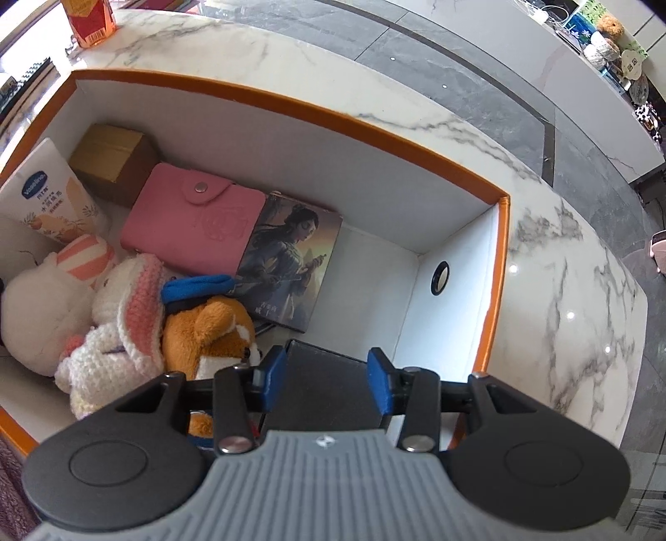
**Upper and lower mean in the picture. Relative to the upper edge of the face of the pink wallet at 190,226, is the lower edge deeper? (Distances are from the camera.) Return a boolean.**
false

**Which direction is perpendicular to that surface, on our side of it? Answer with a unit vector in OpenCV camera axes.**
x=0.14, y=-0.25, z=-0.96

